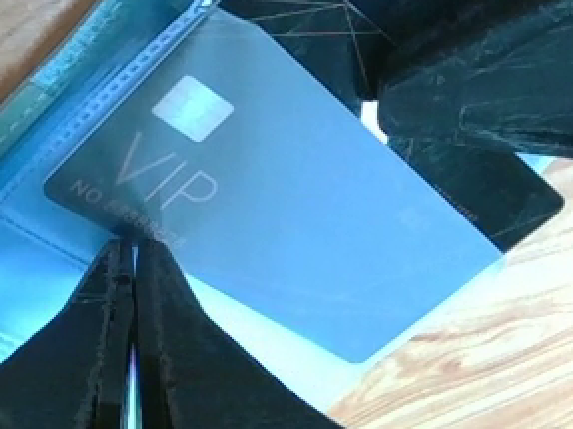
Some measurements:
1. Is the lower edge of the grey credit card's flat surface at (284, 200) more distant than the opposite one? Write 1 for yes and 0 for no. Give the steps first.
Normal (right, down, forward): x=0.31, y=0.59, z=-0.75
Result: 1
